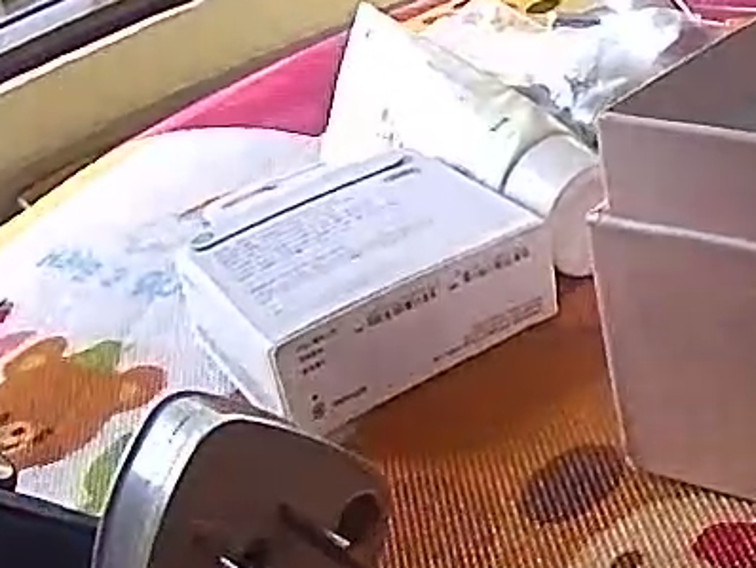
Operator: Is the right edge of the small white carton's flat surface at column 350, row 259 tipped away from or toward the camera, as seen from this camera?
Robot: Toward the camera
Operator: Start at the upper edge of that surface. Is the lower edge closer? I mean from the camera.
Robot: Yes
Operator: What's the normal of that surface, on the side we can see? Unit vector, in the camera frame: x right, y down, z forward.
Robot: x=-0.21, y=-0.86, z=-0.46
